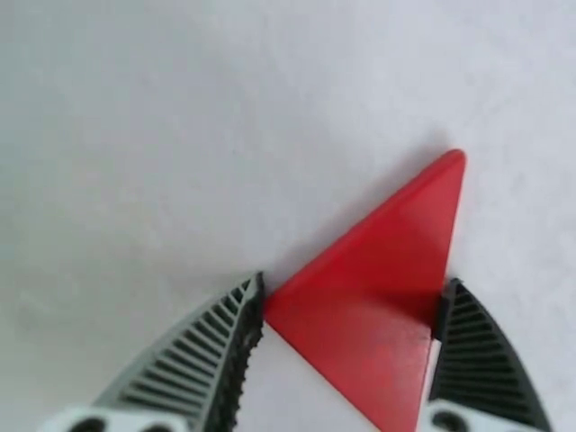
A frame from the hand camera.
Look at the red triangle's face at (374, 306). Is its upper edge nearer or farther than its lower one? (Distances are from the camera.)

nearer

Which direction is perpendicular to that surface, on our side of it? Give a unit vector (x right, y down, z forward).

(0.00, 0.33, -0.95)

